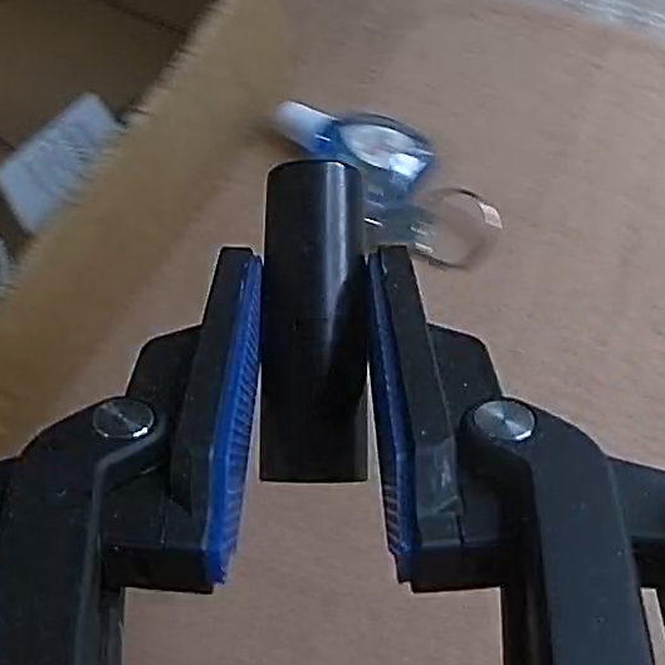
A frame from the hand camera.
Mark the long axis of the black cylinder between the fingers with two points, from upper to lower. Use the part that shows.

(312, 161) and (319, 482)

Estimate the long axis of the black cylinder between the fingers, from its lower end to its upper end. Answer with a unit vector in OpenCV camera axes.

x=-0.03, y=-1.00, z=0.04

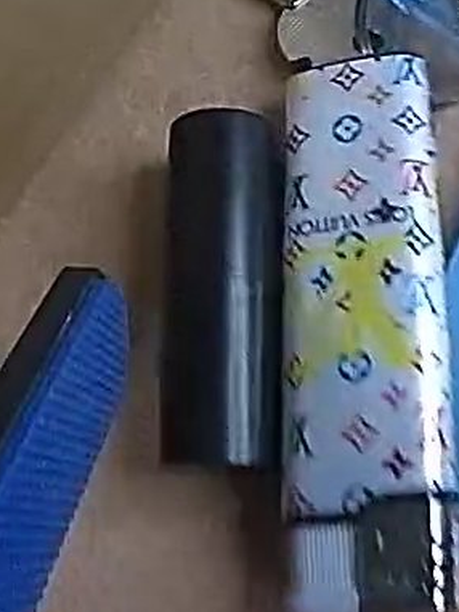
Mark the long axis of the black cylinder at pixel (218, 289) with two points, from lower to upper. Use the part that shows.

(217, 472) and (223, 106)

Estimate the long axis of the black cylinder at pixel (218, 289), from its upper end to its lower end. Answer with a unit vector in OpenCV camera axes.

x=-0.02, y=0.97, z=-0.23

